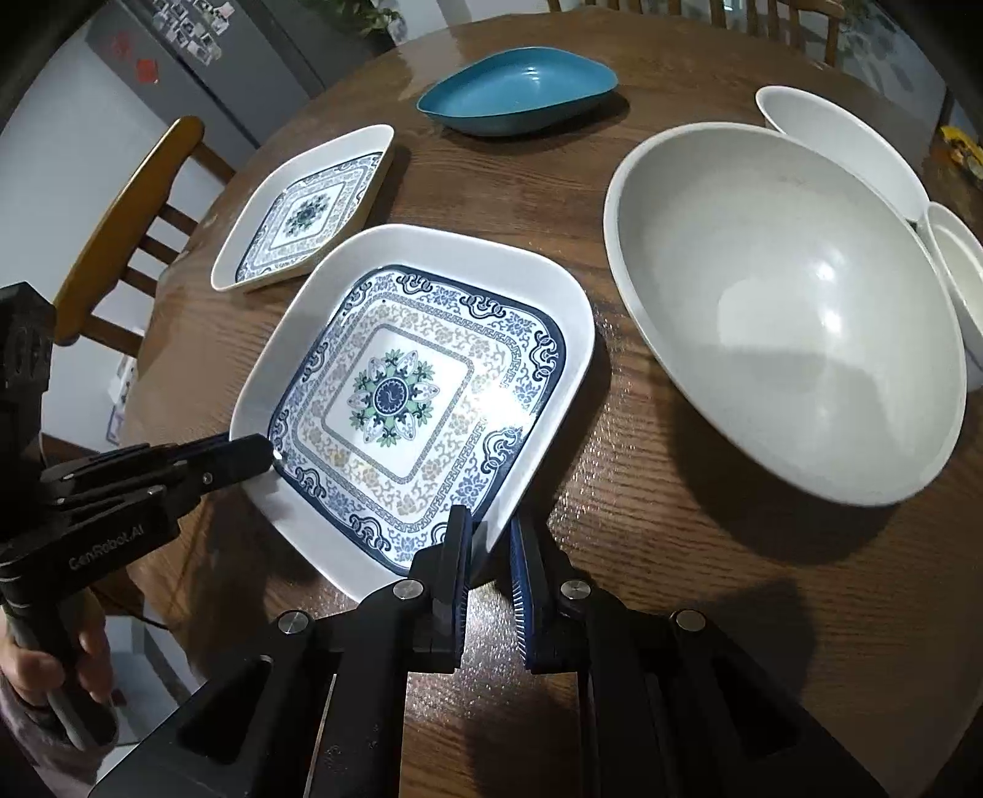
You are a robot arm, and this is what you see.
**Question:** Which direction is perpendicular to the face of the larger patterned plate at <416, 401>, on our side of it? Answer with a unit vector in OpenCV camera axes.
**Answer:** (-0.27, -0.31, -0.91)

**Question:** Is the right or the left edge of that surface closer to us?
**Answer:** the right edge

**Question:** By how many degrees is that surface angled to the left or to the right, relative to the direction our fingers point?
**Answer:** to the left by 18 degrees

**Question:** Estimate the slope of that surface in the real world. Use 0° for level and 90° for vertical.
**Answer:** 1 degree

